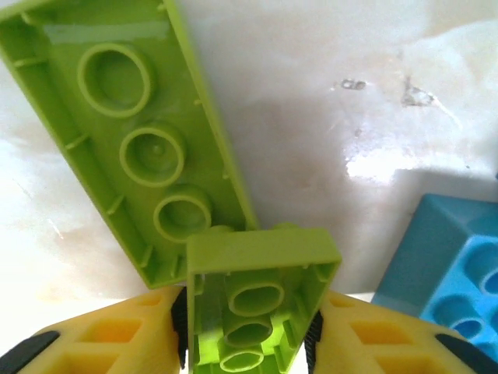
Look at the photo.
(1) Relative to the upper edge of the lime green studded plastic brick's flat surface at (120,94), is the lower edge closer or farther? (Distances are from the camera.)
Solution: Farther
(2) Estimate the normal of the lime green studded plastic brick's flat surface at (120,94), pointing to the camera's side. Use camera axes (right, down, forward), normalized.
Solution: x=0.02, y=0.41, z=-0.91
